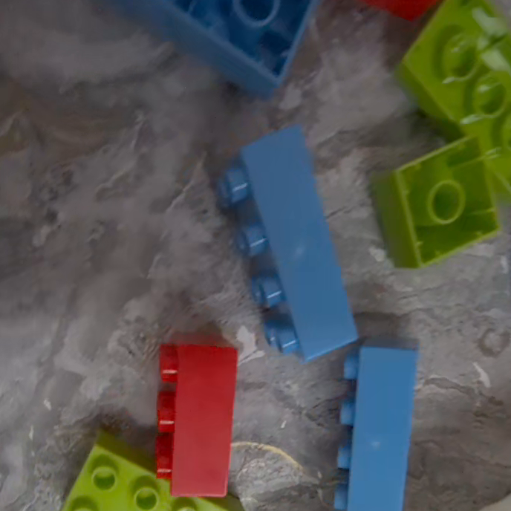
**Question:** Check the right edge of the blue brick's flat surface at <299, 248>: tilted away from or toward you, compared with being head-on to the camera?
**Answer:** Away

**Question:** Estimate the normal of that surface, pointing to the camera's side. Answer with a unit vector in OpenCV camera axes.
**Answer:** (0.20, -0.01, -0.98)

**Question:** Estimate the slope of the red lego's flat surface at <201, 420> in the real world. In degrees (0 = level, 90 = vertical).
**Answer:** 1°

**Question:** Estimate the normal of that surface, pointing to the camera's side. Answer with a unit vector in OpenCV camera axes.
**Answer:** (0.20, -0.01, -0.98)

